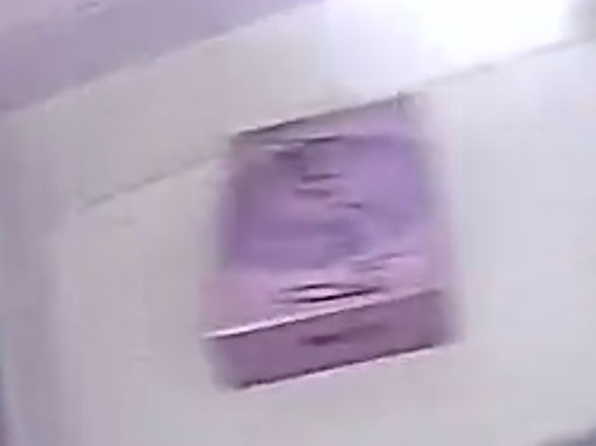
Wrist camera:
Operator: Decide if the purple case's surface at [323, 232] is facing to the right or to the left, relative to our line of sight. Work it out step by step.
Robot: Normal (right, down, forward): (-0.21, -0.82, -0.53)
Result: left
